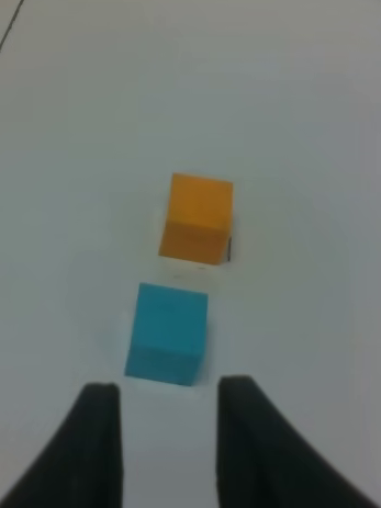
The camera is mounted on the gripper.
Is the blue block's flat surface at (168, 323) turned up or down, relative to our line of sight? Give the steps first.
Normal (right, down, forward): (0.16, -0.52, -0.84)
Result: up

